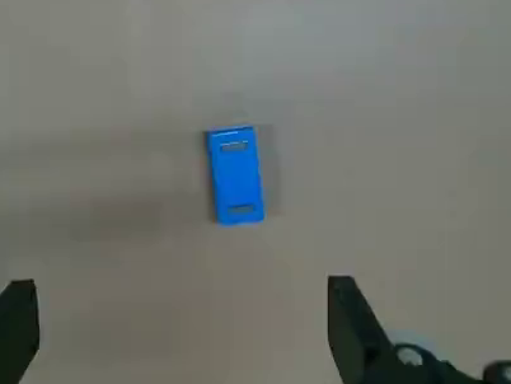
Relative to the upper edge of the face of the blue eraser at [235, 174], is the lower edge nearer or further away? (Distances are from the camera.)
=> Further away
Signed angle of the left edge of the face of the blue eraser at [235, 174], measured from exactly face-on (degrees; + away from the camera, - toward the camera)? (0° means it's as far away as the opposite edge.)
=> -5
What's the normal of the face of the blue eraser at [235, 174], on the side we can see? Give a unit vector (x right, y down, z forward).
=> x=0.12, y=0.23, z=-0.97
